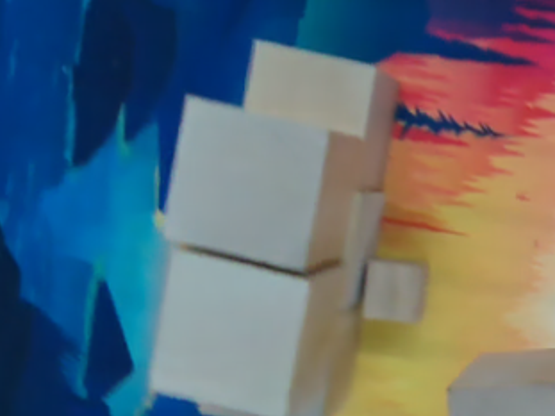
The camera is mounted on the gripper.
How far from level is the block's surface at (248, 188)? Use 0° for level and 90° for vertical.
1°
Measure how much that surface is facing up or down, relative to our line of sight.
0°
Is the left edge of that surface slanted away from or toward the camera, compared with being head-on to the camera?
Away
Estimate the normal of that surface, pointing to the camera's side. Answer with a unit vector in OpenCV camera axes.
[-0.31, 0.02, -0.95]
